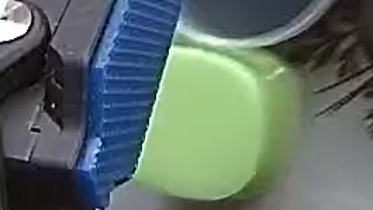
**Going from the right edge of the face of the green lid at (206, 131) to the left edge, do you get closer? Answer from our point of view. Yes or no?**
no

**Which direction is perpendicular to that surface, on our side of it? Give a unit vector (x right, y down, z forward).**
x=-0.30, y=0.08, z=-0.95

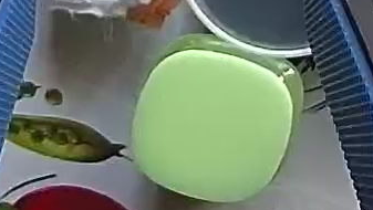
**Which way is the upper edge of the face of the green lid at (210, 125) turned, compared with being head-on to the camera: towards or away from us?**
towards us

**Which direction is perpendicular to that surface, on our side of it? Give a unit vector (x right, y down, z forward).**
x=-0.14, y=0.14, z=-0.98

